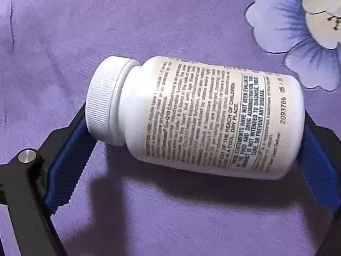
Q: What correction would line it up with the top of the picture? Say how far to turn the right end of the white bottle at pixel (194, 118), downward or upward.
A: turn it up by 12 degrees
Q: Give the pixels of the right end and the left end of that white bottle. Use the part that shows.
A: (302, 136) and (88, 89)
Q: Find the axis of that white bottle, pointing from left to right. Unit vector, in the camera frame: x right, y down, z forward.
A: [0.96, 0.24, -0.12]
